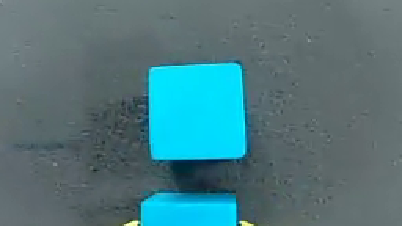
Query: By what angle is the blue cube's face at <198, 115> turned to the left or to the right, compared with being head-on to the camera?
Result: 5 degrees left
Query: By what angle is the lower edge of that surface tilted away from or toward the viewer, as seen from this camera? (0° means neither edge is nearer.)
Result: 8 degrees toward
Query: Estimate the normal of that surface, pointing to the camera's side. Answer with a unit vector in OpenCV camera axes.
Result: [-0.08, -0.14, -0.99]
